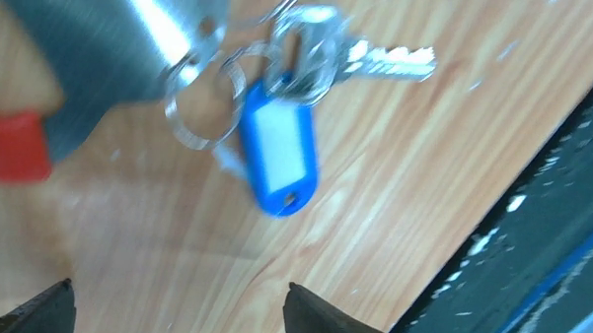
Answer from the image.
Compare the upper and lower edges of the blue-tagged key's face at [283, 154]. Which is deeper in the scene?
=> lower
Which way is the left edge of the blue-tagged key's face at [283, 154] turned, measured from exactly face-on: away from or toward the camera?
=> toward
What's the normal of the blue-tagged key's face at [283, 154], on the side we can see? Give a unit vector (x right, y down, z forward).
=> x=0.42, y=0.47, z=-0.78
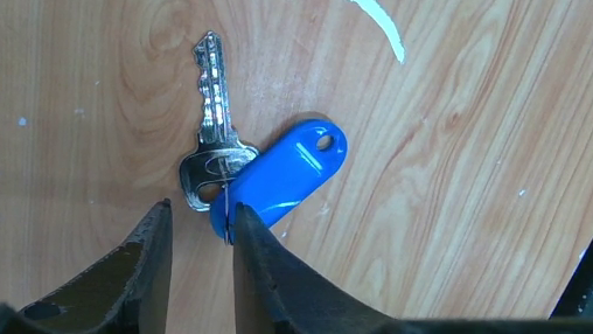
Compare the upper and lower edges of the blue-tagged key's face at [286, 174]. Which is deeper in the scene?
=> lower
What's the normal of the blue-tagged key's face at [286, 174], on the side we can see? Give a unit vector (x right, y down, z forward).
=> x=0.31, y=0.35, z=-0.88
